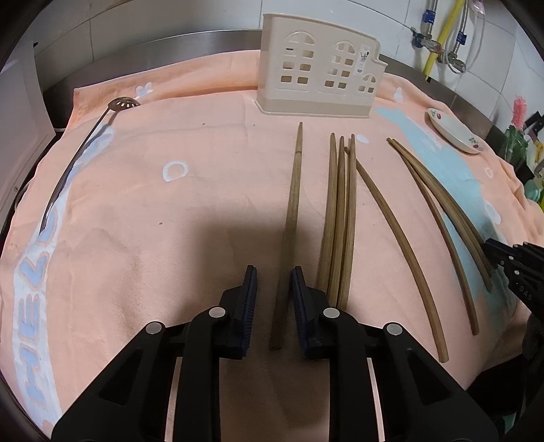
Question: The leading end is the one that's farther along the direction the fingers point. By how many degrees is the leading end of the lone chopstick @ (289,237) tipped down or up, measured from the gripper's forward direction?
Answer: up by 38 deg

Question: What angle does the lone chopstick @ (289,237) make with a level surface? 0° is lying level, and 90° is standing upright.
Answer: 0 deg

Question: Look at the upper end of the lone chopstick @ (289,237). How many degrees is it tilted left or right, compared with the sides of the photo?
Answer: right by 6 deg

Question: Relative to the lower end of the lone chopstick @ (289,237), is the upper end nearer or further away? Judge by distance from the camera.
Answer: further away

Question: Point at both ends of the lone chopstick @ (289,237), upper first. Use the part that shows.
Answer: (300,122) and (274,350)

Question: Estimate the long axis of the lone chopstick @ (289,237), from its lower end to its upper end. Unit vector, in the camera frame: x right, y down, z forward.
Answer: x=0.14, y=-0.80, z=0.59

